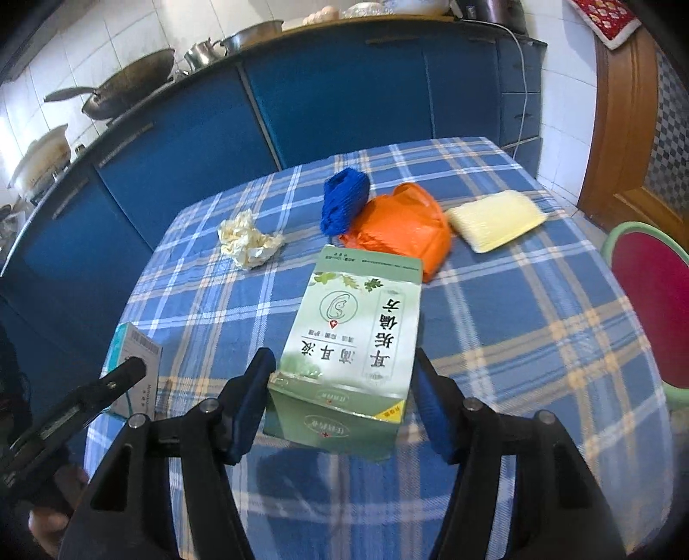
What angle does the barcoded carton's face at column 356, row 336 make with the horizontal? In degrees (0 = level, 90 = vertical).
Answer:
9°
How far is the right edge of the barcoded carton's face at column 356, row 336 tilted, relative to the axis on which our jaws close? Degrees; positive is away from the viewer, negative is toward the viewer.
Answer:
-7
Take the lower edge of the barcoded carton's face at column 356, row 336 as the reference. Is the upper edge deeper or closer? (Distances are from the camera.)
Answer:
deeper
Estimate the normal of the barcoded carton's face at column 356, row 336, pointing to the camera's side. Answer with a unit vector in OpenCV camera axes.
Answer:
x=-0.10, y=-0.59, z=-0.80
